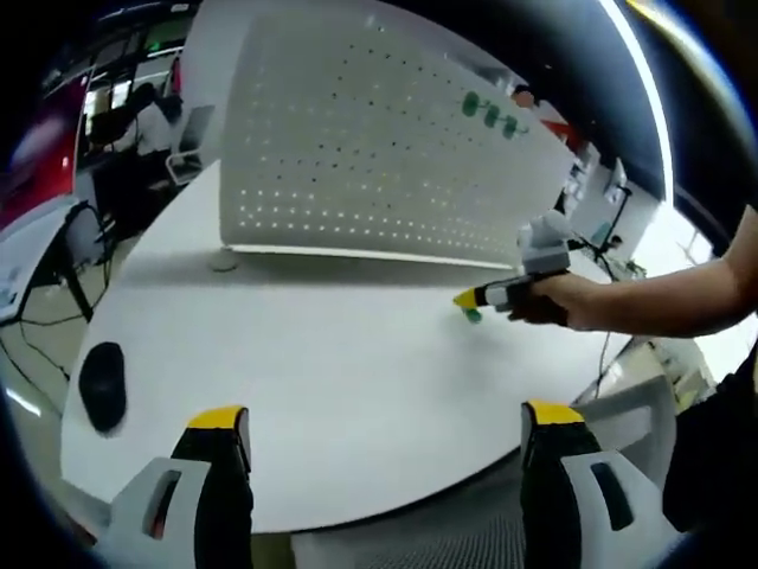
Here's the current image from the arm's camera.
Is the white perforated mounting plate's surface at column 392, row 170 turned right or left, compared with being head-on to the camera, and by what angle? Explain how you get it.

Normal (right, down, forward): [0.31, 0.64, -0.71]
Result: 21 degrees right

